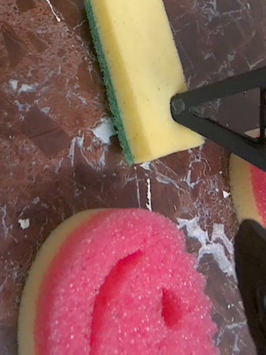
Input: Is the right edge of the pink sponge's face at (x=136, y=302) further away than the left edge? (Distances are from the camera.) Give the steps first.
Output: Normal (right, down, forward): (0.64, -0.08, -0.76)
Result: Yes
